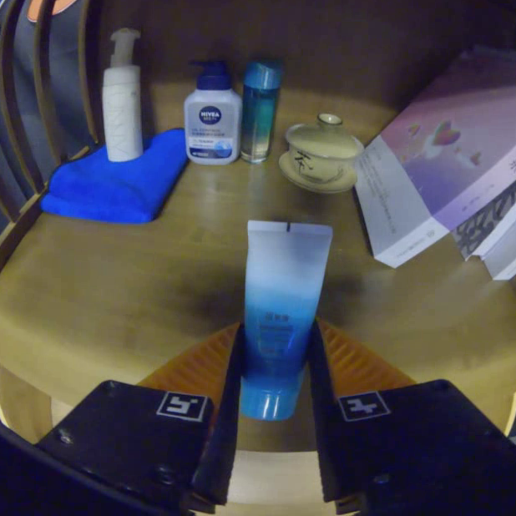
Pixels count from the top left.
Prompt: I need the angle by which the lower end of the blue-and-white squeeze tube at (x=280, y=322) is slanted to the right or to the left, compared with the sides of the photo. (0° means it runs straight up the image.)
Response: 7 deg left

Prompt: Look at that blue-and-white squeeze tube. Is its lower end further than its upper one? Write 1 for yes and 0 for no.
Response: 1

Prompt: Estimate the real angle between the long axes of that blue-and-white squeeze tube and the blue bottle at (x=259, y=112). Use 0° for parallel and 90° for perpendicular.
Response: 47 deg

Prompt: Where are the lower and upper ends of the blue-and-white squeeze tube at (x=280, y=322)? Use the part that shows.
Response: (x=267, y=421) and (x=291, y=222)

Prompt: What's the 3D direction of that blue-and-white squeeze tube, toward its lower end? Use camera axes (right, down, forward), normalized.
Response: [-0.09, 0.98, 0.15]

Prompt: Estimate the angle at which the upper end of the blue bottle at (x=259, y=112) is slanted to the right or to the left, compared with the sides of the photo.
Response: 5 deg right

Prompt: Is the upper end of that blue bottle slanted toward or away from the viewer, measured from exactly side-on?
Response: toward

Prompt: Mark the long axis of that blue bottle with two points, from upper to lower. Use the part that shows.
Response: (x=264, y=61) and (x=254, y=163)

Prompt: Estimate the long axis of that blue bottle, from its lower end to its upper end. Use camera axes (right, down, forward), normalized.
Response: [0.04, -0.55, -0.83]

